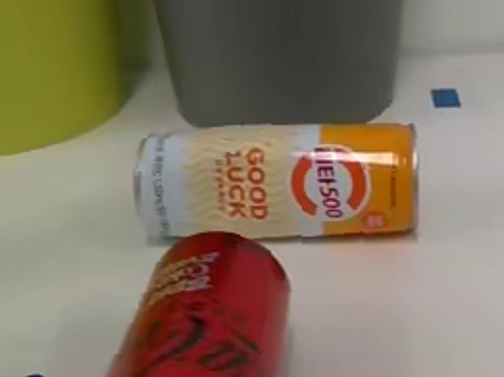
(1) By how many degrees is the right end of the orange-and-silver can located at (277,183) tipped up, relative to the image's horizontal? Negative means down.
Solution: -1
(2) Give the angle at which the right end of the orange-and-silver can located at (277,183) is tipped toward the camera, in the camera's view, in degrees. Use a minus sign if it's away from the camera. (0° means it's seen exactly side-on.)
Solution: 7
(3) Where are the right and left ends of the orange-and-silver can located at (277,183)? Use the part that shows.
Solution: (417,186) and (135,180)
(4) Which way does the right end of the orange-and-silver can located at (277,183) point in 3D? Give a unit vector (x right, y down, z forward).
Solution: [0.99, 0.02, -0.15]
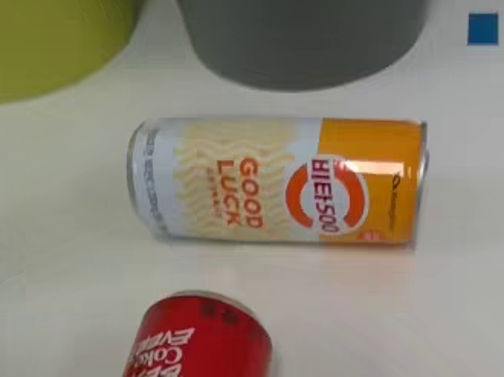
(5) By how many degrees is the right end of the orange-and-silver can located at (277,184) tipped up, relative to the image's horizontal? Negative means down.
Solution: -2
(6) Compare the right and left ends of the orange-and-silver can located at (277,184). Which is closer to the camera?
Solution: the right end
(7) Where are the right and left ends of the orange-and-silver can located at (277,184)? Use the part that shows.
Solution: (424,190) and (128,178)
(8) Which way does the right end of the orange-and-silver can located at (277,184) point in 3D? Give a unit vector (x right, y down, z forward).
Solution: [0.97, 0.03, -0.25]
